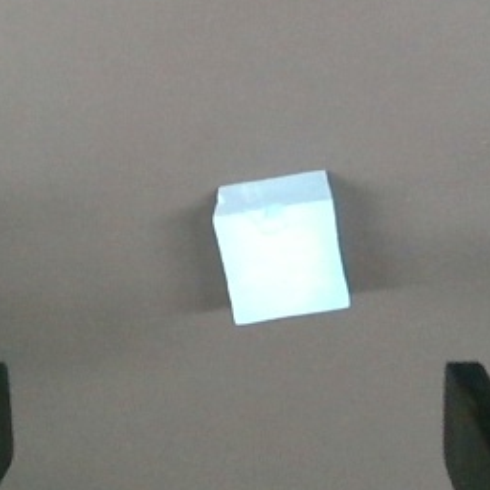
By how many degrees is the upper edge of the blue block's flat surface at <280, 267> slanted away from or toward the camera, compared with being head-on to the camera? Toward the camera by 20°
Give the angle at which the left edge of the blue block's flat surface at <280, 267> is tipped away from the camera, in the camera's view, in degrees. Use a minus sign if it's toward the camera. 0
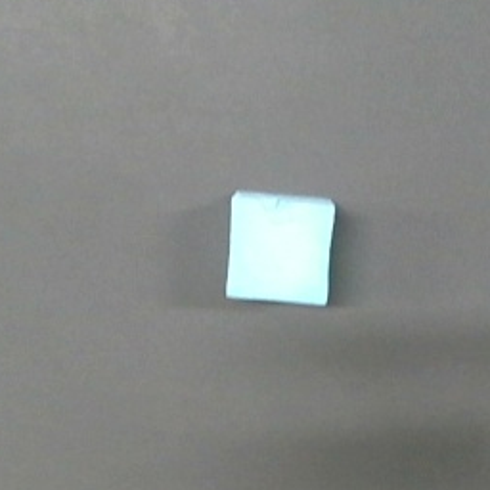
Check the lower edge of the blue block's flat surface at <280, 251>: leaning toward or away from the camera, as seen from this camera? Away from the camera
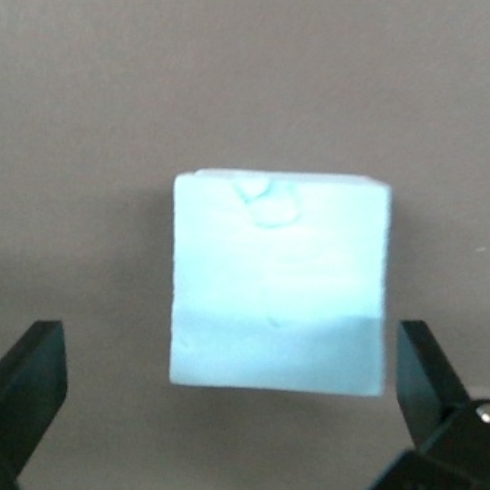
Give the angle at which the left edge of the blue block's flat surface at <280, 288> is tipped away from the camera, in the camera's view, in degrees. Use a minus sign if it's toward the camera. 1
